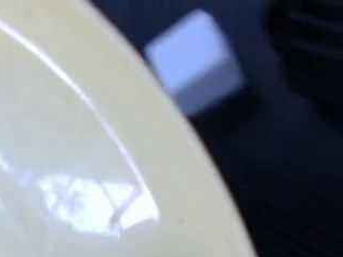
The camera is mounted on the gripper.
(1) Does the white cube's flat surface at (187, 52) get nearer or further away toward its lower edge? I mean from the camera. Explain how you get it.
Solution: Normal (right, down, forward): [-0.45, -0.33, -0.83]
Result: Nearer
